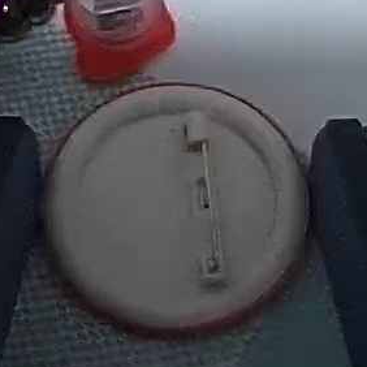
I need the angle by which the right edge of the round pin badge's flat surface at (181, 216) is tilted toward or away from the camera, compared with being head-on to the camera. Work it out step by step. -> Normal (right, down, forward): (-0.01, -0.31, -0.95)
Result: 1 degree toward
